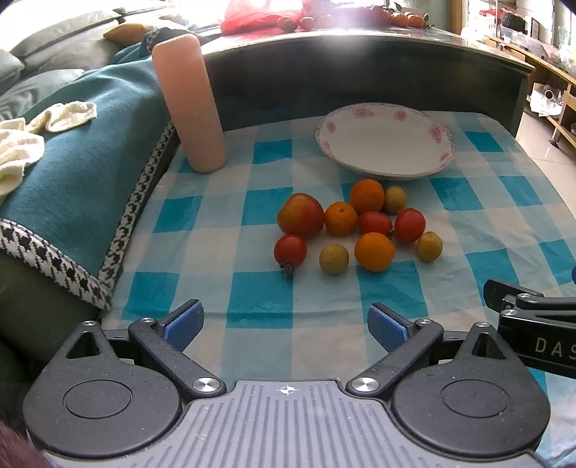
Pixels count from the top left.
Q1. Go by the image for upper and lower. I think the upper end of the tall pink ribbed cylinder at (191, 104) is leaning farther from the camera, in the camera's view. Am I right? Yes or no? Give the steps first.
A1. Ends: upper (172, 38); lower (214, 170)
Axis, lower to upper (right, down, forward): x=-0.12, y=-0.65, z=-0.75
Result: No.

